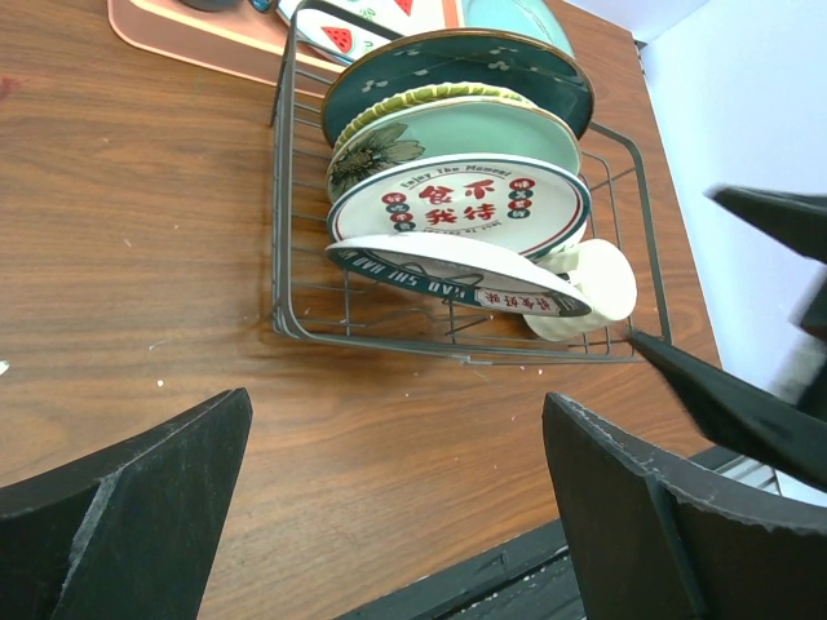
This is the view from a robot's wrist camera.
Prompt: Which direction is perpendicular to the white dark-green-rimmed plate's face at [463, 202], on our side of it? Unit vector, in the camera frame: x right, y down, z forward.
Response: x=0.06, y=0.96, z=-0.27

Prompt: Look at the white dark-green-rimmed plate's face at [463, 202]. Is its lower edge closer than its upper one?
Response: No.

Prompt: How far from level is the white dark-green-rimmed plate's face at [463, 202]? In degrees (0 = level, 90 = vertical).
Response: 88 degrees.

